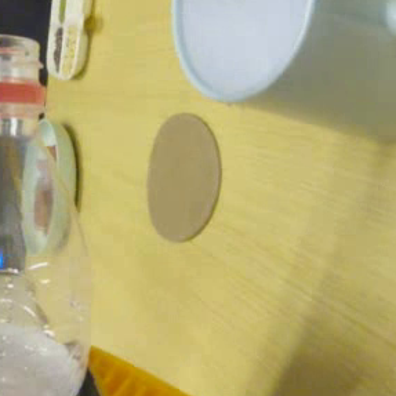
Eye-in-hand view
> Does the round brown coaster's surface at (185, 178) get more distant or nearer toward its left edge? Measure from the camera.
More distant
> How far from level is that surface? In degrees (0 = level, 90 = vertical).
2 degrees
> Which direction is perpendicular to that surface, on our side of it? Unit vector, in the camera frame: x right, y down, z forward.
x=-0.83, y=-0.07, z=-0.56
